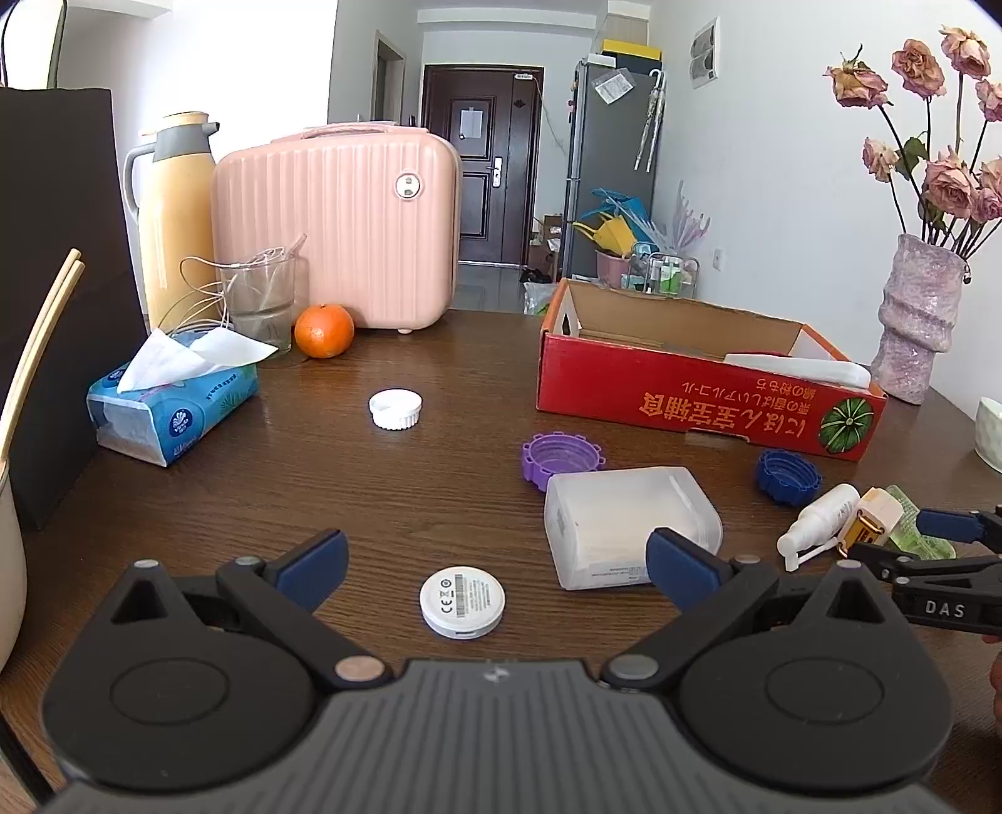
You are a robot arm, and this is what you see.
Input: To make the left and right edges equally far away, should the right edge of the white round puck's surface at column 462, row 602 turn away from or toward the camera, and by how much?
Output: 0°
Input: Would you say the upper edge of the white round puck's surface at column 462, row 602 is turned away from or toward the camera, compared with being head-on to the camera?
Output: away from the camera
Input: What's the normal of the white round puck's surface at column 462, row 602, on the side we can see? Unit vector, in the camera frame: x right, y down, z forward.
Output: [0.06, -0.85, -0.52]
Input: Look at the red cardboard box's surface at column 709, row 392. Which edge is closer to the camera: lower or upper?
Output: the upper edge
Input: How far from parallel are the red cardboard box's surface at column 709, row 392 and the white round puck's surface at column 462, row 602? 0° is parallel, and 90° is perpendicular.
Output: 90°
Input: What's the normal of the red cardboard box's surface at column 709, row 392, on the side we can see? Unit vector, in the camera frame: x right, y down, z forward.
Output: [-0.20, 0.50, -0.84]
